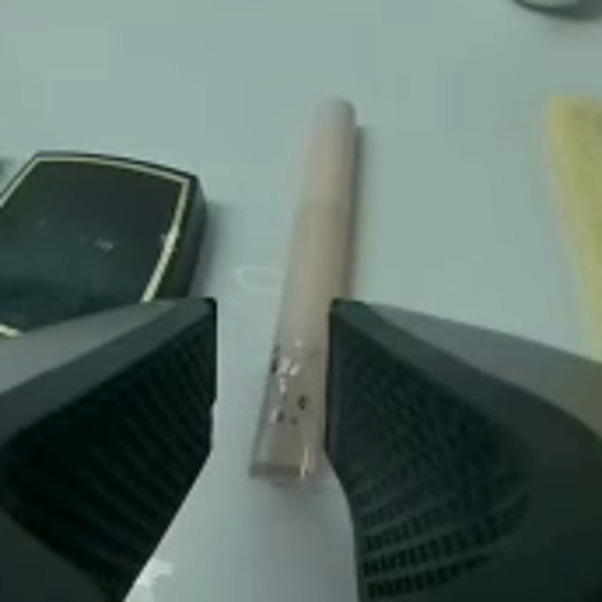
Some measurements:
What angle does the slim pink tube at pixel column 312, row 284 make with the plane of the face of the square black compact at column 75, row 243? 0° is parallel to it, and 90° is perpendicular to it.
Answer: 1 degree
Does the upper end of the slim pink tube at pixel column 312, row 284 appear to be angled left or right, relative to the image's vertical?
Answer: right
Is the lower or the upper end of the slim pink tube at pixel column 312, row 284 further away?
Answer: the upper end
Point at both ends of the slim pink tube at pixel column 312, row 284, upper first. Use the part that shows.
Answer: column 339, row 102 and column 278, row 481
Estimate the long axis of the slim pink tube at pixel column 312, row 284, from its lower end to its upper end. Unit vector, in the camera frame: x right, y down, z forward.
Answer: (0.15, -0.88, 0.44)
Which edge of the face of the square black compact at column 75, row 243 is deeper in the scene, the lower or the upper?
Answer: the upper edge
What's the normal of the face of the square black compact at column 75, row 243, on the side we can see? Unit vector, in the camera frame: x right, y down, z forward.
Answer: (-0.06, -0.43, -0.90)
